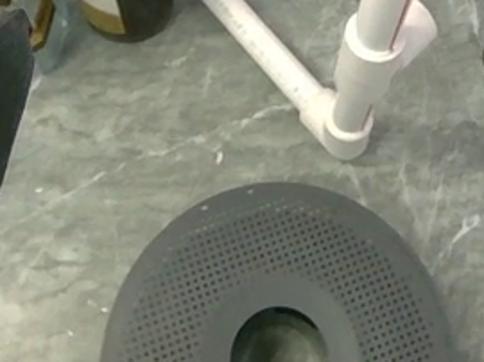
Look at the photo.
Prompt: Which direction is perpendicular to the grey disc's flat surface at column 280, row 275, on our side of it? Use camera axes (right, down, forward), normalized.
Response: [-0.03, -0.30, -0.95]

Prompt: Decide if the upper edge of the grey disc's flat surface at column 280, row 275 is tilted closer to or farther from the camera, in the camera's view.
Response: farther from the camera

